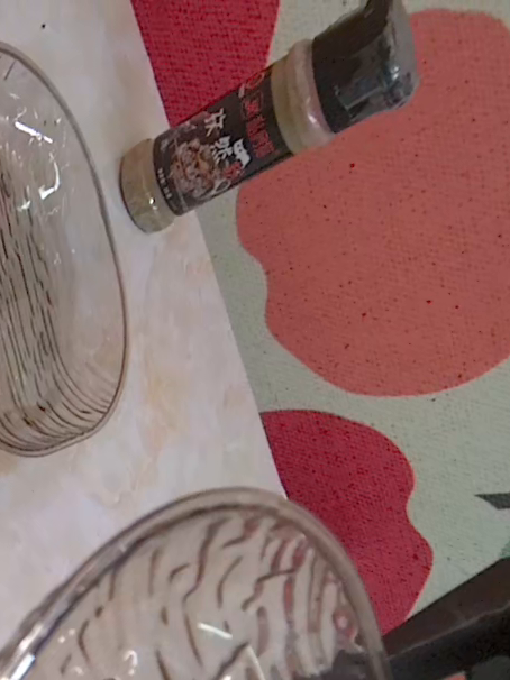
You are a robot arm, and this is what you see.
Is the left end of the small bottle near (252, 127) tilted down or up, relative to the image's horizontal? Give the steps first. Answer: Ends: left (122, 199); right (412, 39)
Result: Down.
